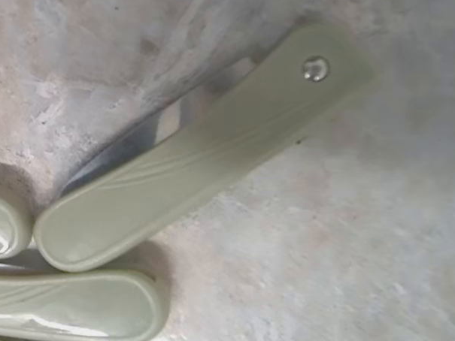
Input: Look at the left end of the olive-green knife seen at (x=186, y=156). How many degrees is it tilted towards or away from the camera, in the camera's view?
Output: 10° away
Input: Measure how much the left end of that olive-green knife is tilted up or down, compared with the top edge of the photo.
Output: 34° down
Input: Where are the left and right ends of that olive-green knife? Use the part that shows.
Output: (x=40, y=253) and (x=357, y=43)
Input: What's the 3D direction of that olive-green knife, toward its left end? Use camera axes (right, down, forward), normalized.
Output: x=-0.83, y=0.54, z=0.11
